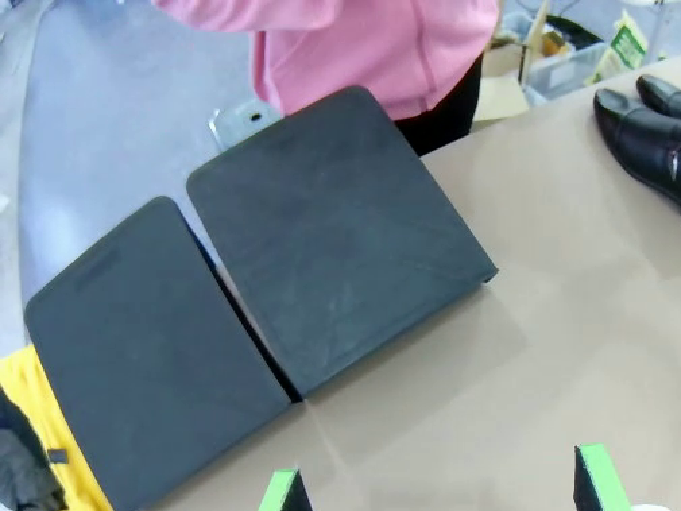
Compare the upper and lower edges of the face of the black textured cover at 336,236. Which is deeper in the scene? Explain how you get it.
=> Normal (right, down, forward): (-0.08, -0.31, -0.95)
Result: the upper edge
